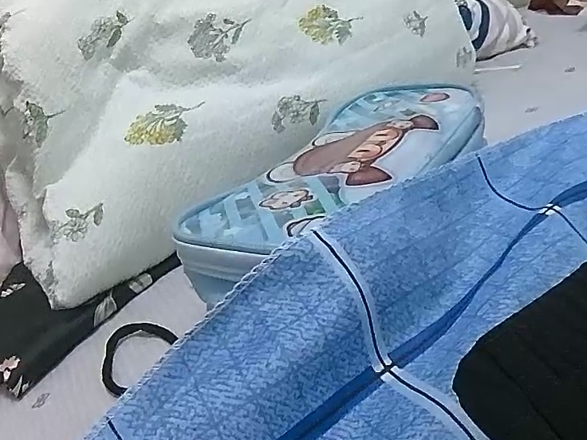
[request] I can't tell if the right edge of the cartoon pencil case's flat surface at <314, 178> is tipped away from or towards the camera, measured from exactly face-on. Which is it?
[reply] Towards.
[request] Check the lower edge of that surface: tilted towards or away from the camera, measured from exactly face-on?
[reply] Towards.
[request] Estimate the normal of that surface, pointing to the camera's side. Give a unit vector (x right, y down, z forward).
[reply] [-0.24, -0.88, -0.41]
